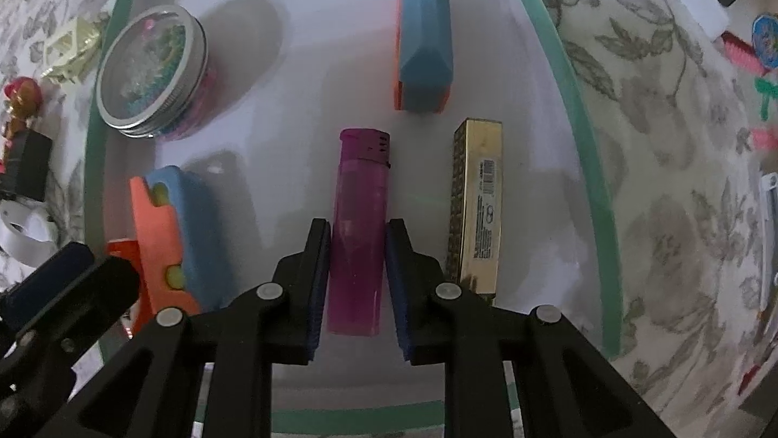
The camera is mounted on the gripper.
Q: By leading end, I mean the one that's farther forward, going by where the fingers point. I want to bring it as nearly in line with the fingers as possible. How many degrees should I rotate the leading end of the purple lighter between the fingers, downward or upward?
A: Turn it 60 deg downward
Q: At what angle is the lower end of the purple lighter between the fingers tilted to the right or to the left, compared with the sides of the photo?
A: 4 deg to the left
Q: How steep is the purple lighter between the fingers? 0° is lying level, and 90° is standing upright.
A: 0 deg
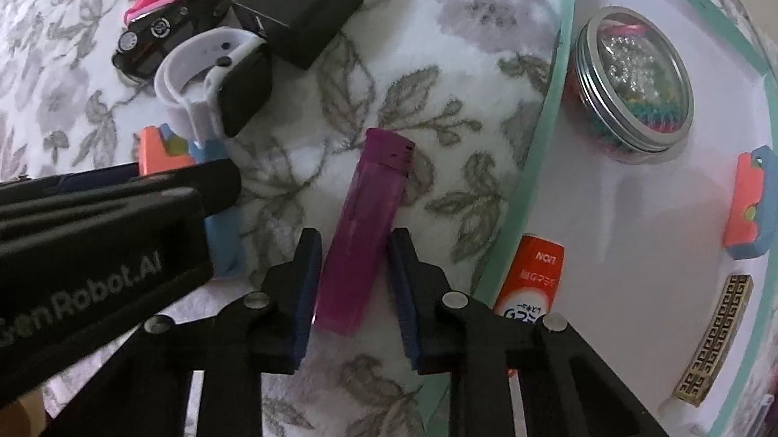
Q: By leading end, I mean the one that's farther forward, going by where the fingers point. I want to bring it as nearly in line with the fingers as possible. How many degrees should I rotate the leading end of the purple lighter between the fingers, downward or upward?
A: Turn it 60 deg downward
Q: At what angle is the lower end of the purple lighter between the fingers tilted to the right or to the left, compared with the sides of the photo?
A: 17 deg to the left
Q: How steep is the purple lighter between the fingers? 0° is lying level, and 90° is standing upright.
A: 1 deg
